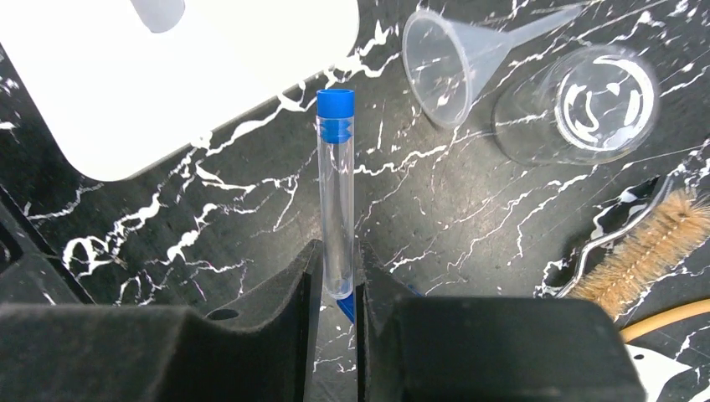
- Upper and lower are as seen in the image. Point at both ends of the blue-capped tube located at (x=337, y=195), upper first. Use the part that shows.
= (x=334, y=89) and (x=341, y=299)
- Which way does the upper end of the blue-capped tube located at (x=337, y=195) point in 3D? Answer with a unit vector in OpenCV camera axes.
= [-0.01, -0.88, -0.47]
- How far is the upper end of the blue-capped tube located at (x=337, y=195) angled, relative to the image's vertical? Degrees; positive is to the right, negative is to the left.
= -2
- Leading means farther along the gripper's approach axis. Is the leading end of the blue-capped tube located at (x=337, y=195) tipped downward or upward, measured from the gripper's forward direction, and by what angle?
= 69 deg up
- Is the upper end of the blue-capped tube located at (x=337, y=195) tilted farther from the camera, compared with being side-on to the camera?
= no
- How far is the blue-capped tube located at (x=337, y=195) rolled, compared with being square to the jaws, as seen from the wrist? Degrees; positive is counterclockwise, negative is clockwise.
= 0
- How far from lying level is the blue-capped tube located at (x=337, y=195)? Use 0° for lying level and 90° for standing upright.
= 21 deg
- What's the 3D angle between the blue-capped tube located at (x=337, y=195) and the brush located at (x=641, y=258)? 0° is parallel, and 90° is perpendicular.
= 34 deg
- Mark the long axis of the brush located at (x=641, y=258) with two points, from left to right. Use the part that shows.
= (x=588, y=310) and (x=703, y=199)
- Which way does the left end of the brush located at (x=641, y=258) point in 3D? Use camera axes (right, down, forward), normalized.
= [-0.54, 0.79, 0.30]
